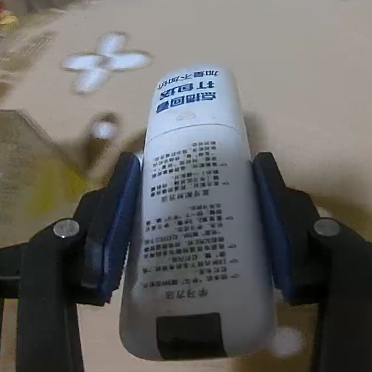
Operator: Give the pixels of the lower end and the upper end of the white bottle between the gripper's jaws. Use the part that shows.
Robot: (199, 360) and (197, 65)
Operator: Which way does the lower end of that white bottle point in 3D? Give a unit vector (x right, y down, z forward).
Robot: (-0.02, 0.84, -0.54)
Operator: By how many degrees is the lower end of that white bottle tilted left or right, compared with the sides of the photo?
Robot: 0 deg
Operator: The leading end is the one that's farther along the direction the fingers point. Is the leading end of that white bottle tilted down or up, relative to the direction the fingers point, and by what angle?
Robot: Up by 24 deg
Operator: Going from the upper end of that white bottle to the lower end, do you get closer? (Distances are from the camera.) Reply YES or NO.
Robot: YES
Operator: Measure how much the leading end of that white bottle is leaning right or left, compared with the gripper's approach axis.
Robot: 0 deg
